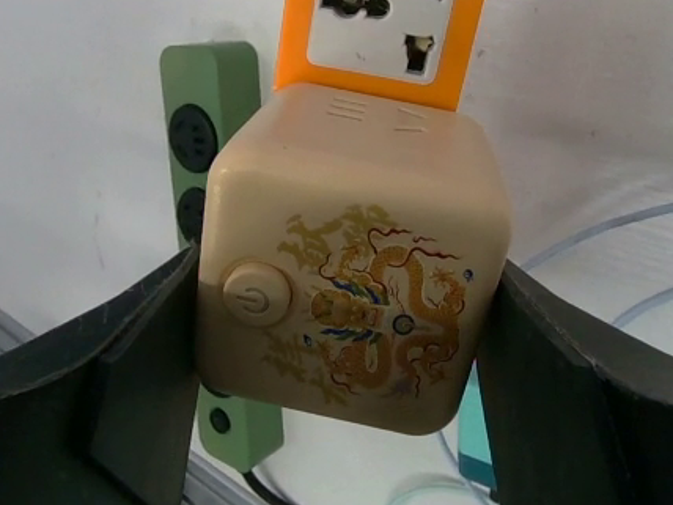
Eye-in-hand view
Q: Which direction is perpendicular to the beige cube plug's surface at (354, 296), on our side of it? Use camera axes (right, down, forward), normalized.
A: (-0.09, 0.44, -0.89)
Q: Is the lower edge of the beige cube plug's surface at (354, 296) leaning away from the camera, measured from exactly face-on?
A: Yes.
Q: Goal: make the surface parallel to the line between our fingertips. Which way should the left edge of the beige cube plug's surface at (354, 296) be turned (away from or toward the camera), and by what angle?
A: Turn it 4 deg toward the camera.
